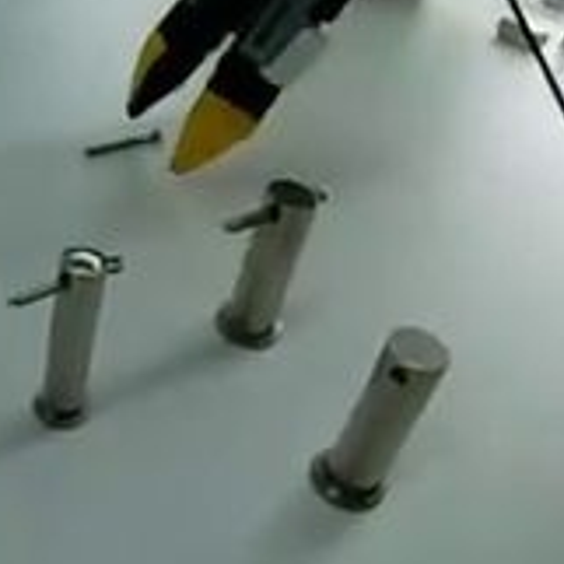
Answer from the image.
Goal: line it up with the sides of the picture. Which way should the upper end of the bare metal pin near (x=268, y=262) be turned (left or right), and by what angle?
turn it left by 18 degrees

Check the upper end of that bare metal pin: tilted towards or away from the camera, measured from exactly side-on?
towards

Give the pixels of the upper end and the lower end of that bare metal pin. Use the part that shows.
(x=295, y=180) and (x=241, y=345)

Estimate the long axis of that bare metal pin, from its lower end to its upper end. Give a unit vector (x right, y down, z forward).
[0.26, -0.76, -0.60]

